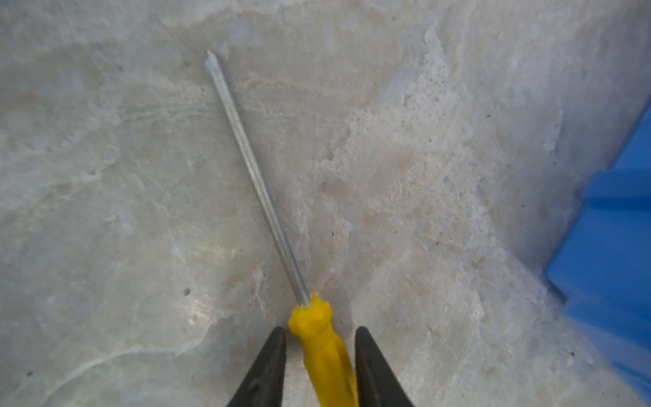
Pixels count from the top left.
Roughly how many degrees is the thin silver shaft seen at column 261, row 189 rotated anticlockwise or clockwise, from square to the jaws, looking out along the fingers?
21° anticlockwise

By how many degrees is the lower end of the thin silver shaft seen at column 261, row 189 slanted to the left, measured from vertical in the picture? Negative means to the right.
-21

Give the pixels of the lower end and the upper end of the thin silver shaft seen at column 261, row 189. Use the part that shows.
column 305, row 306 and column 208, row 50

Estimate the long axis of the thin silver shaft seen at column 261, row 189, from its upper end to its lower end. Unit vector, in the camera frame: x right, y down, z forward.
x=0.35, y=0.93, z=0.13

